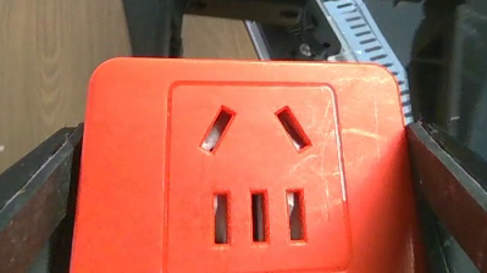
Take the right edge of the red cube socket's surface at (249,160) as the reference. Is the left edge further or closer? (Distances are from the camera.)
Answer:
closer
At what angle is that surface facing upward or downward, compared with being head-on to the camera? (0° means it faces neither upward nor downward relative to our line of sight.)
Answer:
7° upward
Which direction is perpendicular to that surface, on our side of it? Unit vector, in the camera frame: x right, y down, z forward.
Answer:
[0.17, -0.16, -0.97]
